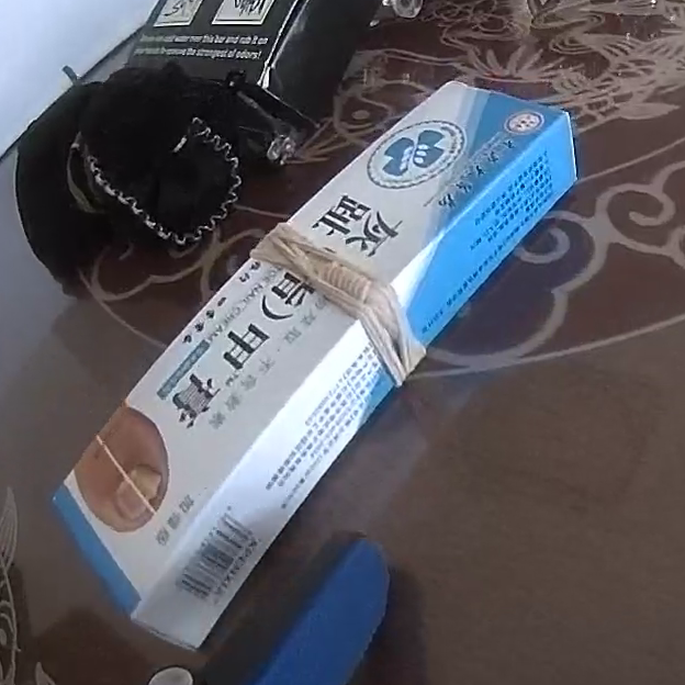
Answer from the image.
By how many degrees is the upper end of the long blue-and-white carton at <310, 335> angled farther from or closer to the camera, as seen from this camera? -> 15 degrees farther
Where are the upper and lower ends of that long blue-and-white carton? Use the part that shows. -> <551, 96> and <108, 601>
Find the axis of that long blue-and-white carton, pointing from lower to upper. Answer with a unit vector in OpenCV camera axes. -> [0.66, -0.72, 0.22]
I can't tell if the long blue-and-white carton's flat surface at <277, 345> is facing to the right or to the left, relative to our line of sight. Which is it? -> Left
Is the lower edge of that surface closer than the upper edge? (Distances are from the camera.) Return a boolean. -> True
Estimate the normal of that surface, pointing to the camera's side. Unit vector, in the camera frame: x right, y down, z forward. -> [-0.39, -0.58, -0.71]
